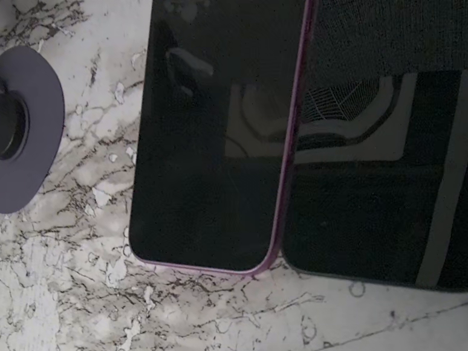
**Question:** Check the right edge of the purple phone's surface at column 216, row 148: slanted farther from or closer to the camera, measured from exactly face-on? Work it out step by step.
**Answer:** Normal (right, down, forward): (-0.42, -0.30, -0.86)
Result: Closer

